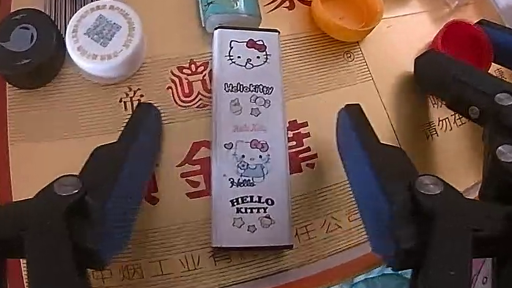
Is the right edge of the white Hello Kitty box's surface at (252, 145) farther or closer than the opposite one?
farther
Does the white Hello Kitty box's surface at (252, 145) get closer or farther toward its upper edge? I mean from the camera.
farther
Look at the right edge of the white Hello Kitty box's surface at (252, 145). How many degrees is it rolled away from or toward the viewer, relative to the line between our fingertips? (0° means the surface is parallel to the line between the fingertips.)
away from the viewer by 10°
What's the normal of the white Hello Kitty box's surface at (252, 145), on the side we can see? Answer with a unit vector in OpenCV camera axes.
(0.19, -0.23, -0.95)
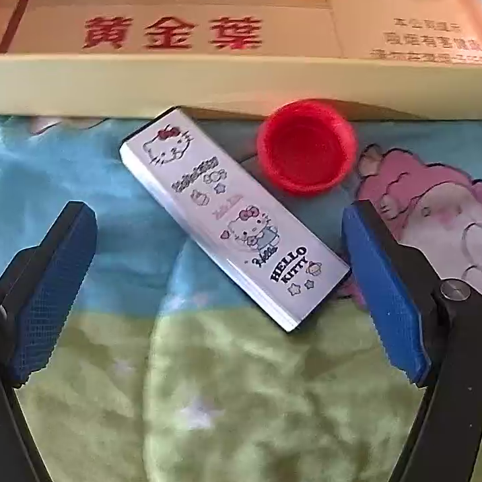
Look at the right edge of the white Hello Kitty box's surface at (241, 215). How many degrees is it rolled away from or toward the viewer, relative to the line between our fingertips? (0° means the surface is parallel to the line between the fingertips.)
toward the viewer by 2°
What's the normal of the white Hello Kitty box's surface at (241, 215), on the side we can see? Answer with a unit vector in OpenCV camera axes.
(0.03, -0.28, -0.96)
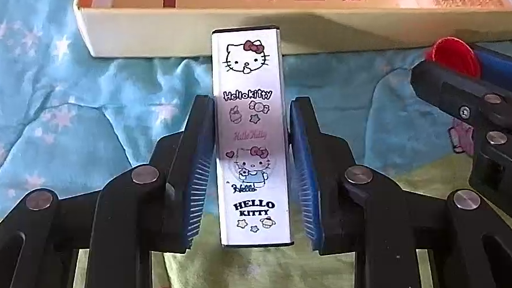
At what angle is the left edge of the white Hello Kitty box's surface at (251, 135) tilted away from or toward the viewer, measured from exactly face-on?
away from the viewer by 1°
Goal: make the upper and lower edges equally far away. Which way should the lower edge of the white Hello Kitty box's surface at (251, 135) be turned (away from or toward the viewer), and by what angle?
turn it away from the viewer by 7°
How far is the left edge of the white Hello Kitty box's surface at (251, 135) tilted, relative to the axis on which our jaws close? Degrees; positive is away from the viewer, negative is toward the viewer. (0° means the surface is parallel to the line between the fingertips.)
1
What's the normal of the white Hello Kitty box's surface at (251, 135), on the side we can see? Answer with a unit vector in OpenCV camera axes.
(0.00, -0.10, -1.00)
